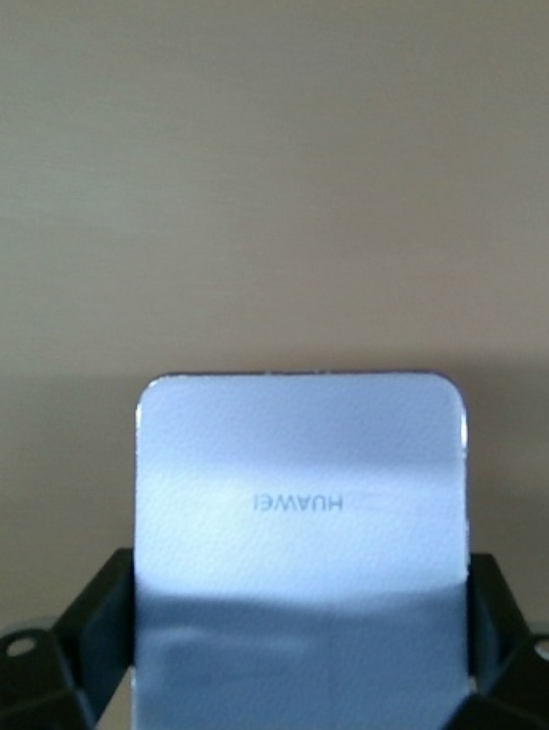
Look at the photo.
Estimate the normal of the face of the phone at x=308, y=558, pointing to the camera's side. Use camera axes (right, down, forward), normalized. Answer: [-0.12, -0.08, -0.99]
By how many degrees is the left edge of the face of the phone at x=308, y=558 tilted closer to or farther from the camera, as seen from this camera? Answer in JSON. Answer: {"direction": "farther", "degrees": 4}
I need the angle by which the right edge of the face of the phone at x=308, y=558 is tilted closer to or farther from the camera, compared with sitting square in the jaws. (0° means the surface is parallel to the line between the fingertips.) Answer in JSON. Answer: {"direction": "none", "degrees": 0}
